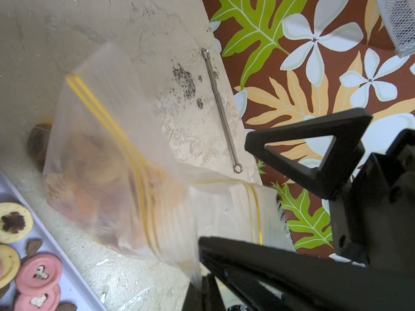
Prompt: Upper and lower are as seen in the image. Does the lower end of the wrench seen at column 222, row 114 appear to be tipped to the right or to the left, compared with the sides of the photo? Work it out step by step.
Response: Ends: lower column 239, row 173; upper column 203, row 47
Result: right

